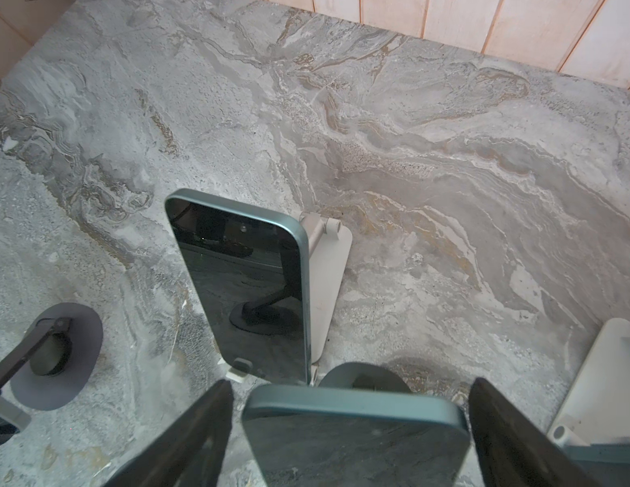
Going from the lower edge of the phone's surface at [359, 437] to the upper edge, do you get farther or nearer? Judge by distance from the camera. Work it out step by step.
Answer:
Normal (right, down, forward): x=-0.21, y=0.47, z=-0.86
Result: Nearer.
